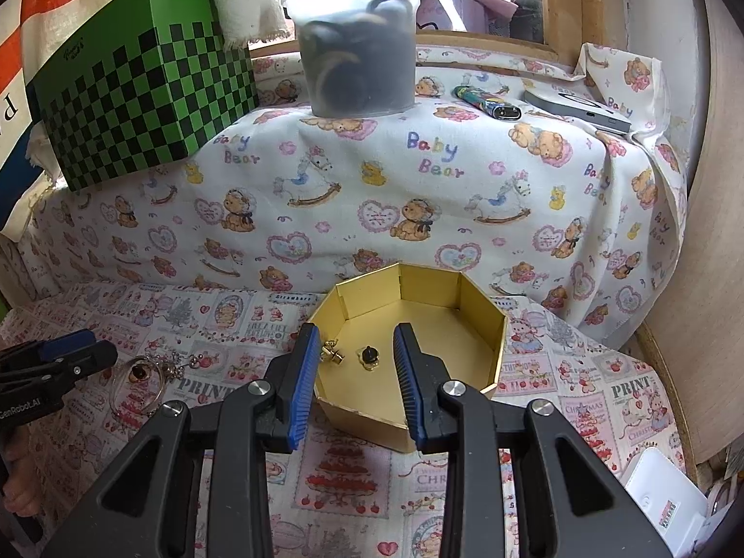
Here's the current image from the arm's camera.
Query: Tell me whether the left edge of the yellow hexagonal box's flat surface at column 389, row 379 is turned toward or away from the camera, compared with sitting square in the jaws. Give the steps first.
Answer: Normal (right, down, forward): (-0.13, -0.74, -0.66)
Line between the fingertips: (1.00, 0.00, 0.05)
Result: away from the camera
